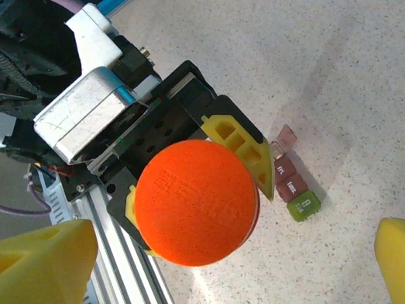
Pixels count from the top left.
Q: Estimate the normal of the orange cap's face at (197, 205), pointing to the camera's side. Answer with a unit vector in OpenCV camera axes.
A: x=-0.14, y=-0.09, z=-0.99
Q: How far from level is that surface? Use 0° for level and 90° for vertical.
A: 17°.
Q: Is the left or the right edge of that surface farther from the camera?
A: Left.
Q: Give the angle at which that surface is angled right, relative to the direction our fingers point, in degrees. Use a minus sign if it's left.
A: -3
